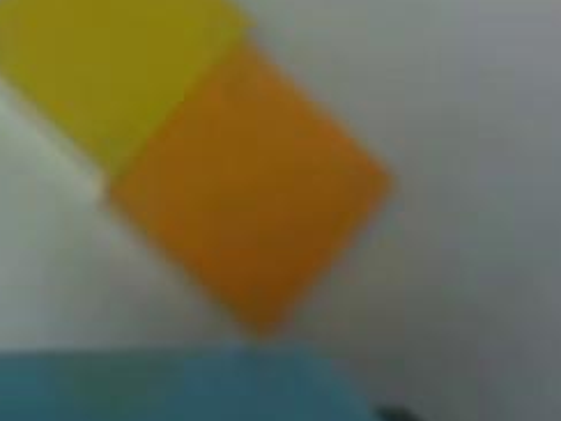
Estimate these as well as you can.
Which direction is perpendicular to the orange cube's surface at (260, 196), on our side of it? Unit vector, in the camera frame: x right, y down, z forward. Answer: [0.40, 0.16, -0.90]
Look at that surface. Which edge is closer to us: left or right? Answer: the left edge
